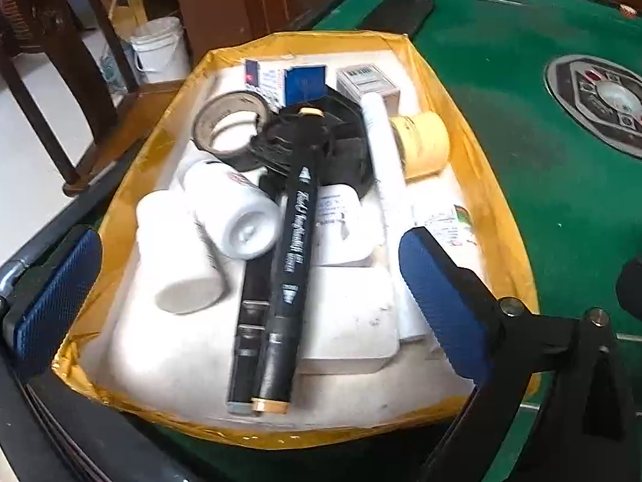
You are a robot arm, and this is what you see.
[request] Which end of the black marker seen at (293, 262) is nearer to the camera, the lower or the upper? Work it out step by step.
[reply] Ends: upper (310, 107); lower (268, 413)
Axis, lower to upper (right, down, forward): (0.07, -0.91, 0.42)
Result: the lower end
